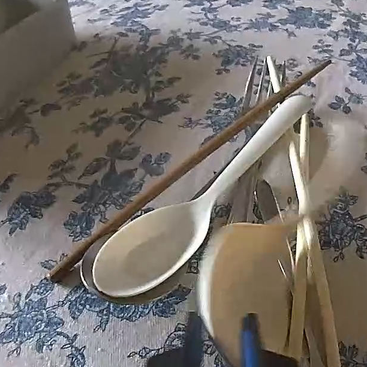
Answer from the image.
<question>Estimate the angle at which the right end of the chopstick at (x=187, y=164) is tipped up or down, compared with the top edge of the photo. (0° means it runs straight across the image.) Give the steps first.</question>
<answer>Ends: right (x=332, y=61); left (x=49, y=278)
Result: up by 37 deg</answer>
